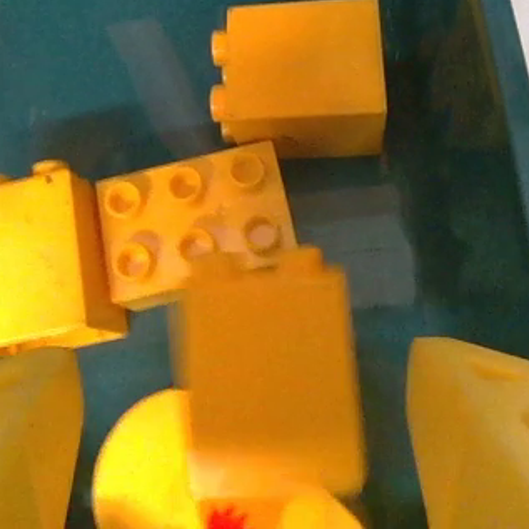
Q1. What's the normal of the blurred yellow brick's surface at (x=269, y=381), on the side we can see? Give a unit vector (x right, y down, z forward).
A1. (-0.13, -0.10, -0.99)

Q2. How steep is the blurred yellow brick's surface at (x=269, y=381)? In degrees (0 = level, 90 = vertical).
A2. 4°

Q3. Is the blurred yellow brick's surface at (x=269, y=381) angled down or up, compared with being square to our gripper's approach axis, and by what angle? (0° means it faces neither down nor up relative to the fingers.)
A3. up by 44°

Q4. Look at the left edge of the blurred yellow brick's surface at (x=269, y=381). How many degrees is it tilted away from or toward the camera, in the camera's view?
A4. away by 7°

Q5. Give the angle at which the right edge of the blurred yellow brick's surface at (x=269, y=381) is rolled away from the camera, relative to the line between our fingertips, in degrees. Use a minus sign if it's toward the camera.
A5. -9

